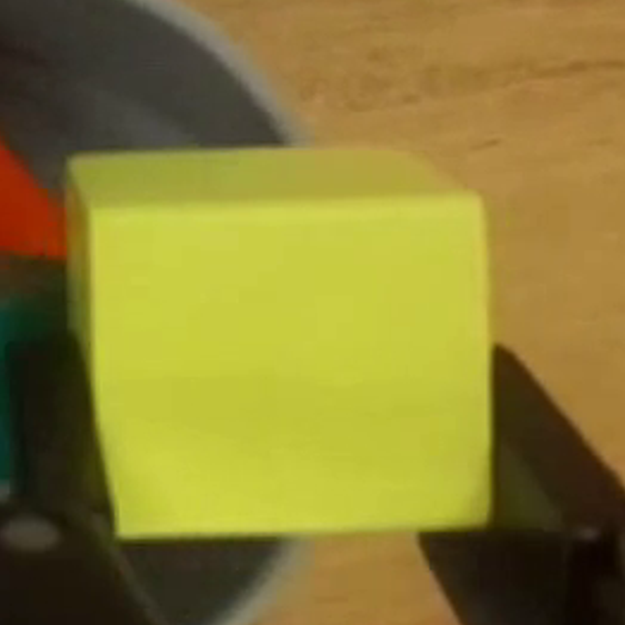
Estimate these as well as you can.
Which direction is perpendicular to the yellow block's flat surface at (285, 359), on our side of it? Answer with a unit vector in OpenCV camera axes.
(0.28, 0.04, -0.96)
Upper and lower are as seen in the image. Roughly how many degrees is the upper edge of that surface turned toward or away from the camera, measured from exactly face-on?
4 degrees toward
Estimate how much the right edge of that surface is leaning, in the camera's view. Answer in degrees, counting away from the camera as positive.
15
